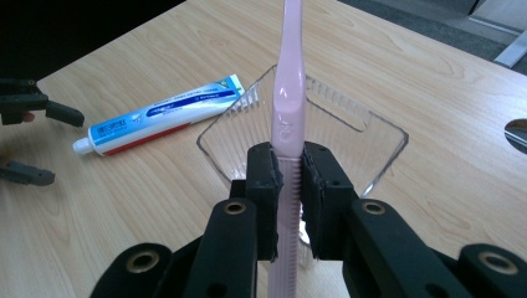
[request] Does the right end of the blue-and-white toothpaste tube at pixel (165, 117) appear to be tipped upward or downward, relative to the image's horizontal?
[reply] upward
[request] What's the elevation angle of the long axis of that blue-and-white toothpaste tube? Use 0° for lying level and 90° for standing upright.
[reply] 4 degrees
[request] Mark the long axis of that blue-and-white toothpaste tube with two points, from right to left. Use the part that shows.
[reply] (242, 87) and (75, 152)
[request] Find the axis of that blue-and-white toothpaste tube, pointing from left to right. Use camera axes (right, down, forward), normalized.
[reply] [0.89, -0.40, 0.22]
